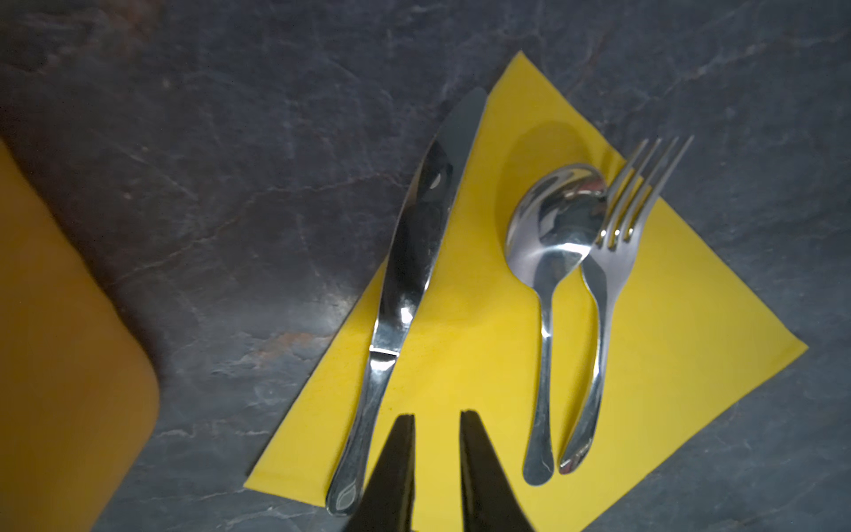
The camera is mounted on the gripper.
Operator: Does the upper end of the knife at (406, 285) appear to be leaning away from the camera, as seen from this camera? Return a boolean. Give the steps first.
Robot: Ends: upper (468, 83); lower (335, 515)
Axis, lower to upper (right, down, forward): [0.31, -0.88, -0.37]
Result: False
